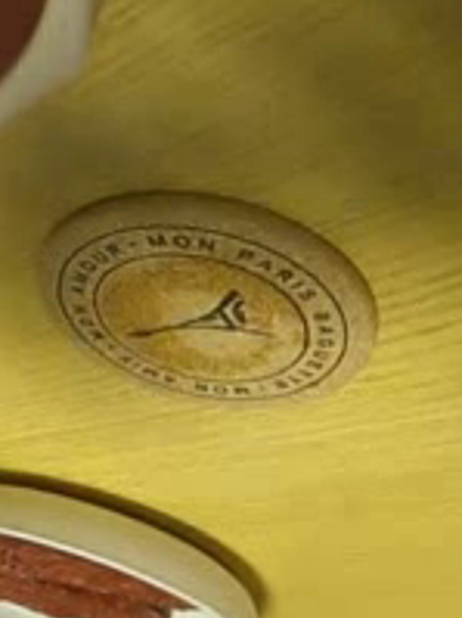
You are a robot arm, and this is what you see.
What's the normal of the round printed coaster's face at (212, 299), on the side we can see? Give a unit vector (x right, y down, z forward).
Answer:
(-0.25, 0.80, -0.54)
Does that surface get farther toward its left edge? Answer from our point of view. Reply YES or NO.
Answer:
YES
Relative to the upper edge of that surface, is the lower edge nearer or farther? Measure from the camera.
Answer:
farther
